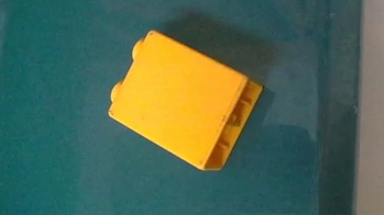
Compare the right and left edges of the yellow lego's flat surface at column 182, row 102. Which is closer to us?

Right

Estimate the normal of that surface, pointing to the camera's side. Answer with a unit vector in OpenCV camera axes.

(-0.40, -0.14, -0.90)

